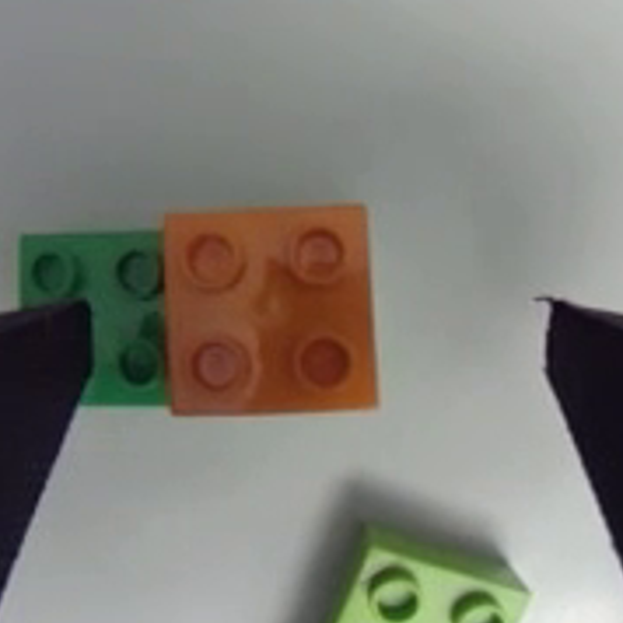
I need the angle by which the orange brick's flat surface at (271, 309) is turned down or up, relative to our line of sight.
up by 3 degrees

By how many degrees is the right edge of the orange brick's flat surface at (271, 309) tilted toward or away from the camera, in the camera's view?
toward by 6 degrees

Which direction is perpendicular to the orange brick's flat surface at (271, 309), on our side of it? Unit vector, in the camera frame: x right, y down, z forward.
[-0.06, -0.04, -1.00]

